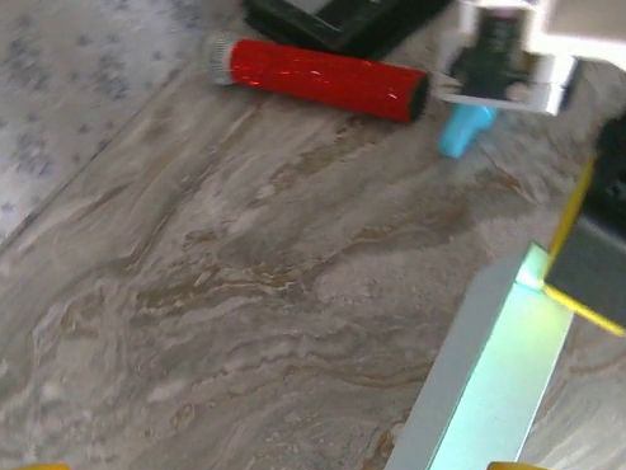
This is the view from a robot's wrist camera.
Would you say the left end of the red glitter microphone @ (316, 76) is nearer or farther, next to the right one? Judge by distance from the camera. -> farther
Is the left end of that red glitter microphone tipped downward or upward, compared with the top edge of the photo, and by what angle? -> upward by 13 degrees
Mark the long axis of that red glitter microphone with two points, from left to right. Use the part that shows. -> (206, 51) and (426, 102)
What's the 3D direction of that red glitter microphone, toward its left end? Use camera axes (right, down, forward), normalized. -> x=-0.85, y=-0.34, z=0.41
